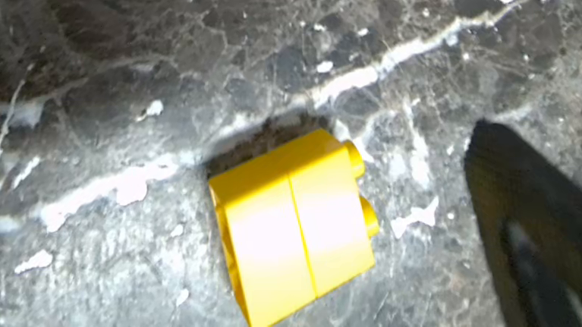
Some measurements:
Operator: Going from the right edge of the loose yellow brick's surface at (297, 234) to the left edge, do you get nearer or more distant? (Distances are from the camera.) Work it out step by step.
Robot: Normal (right, down, forward): (0.41, 0.33, -0.85)
Result: Nearer.
